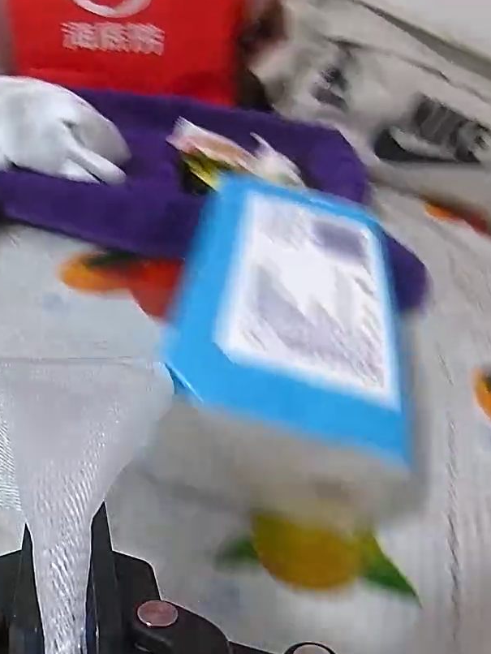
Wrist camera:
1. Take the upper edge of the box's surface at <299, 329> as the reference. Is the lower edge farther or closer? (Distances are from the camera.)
Closer.
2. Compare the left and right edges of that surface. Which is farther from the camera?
Right.
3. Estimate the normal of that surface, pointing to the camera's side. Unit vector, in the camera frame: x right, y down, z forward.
x=0.21, y=-0.71, z=-0.67
